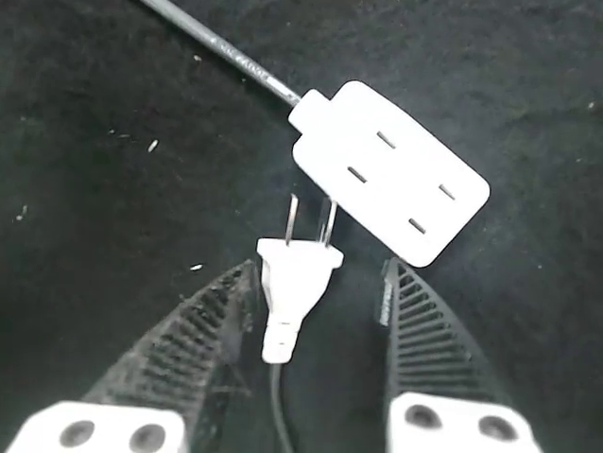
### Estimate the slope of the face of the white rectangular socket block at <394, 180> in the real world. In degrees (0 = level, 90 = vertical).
5°

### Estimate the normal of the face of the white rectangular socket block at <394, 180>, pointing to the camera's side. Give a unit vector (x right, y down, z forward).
(-0.08, 0.01, -1.00)

